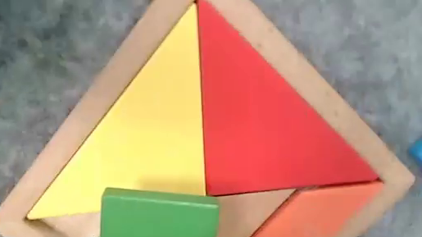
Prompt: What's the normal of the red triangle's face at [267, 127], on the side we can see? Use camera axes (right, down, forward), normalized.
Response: [0.24, 0.13, -0.96]

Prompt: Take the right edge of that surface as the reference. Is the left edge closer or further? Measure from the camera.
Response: closer

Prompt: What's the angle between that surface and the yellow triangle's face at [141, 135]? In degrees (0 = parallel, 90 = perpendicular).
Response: 2°

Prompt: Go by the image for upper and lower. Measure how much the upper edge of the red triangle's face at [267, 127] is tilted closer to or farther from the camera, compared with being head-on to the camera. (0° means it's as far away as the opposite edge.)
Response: 10° closer to the camera

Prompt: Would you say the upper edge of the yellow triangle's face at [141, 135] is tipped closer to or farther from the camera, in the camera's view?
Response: closer to the camera

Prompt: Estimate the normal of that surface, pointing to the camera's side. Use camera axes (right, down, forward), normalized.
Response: [0.21, 0.12, -0.97]

